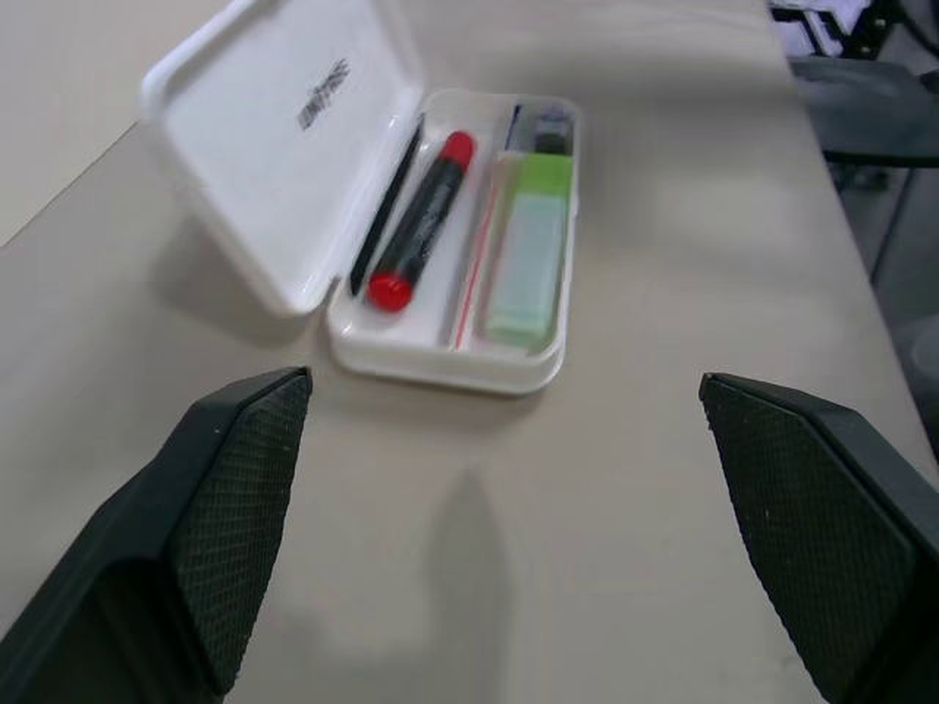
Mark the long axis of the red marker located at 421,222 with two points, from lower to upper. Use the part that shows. 379,308 and 465,132
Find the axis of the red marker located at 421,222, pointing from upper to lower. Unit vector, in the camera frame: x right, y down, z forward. (-0.24, 0.74, -0.63)
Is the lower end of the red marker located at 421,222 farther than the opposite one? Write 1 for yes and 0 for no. 0
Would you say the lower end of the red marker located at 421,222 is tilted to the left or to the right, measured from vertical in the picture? to the left
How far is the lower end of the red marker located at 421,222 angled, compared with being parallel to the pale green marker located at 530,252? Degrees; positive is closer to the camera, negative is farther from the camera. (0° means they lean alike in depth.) 1
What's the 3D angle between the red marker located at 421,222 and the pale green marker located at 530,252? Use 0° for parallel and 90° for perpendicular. 4 degrees
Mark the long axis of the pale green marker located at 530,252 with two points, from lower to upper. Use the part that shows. 514,345 and 548,153
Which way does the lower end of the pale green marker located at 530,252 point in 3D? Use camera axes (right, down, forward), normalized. (-0.18, 0.78, -0.60)
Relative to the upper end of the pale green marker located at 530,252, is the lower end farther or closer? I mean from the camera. closer
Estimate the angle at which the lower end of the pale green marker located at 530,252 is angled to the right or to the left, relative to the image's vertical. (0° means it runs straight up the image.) 10 degrees to the left
